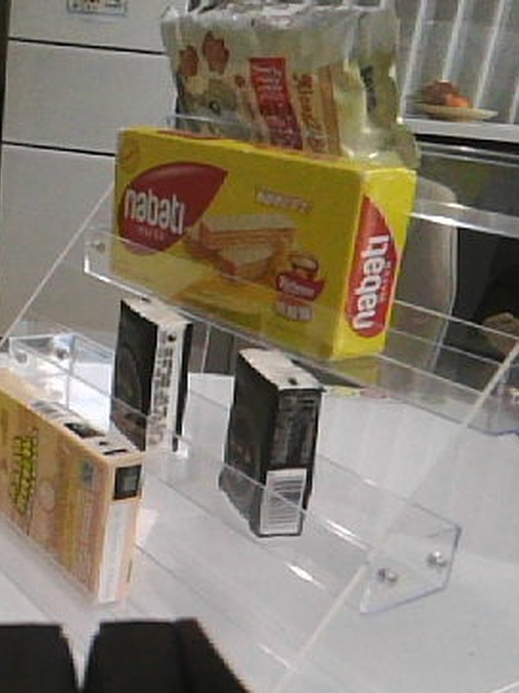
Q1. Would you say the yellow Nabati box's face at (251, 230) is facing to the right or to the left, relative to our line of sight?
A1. Left

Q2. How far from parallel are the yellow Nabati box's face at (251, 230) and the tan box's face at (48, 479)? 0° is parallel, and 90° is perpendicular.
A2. 4°

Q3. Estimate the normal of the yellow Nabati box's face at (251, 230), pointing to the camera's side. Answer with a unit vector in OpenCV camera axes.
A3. [-0.72, 0.13, -0.68]

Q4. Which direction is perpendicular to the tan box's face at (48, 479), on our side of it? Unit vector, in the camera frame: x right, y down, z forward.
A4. [-0.72, 0.07, -0.69]

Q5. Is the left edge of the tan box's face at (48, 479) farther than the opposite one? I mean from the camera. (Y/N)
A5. Y

